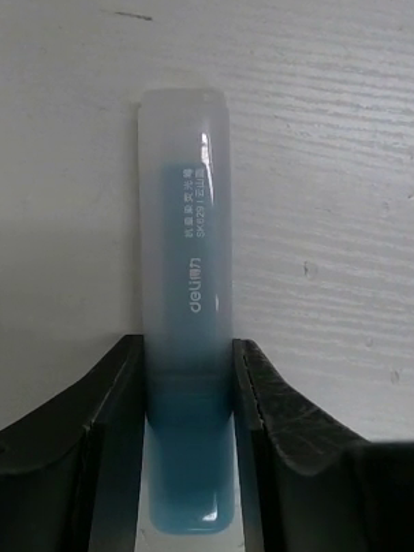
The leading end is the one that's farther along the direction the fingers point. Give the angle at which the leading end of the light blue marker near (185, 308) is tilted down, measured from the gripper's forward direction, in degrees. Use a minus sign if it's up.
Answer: -42
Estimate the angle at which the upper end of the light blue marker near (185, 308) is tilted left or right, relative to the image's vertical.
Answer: 1° left
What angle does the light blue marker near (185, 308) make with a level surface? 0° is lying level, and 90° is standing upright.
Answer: 6°
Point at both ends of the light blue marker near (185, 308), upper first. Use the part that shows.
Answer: (182, 89) and (189, 533)
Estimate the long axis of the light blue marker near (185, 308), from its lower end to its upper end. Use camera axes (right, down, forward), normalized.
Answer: x=-0.02, y=-1.00, z=-0.03
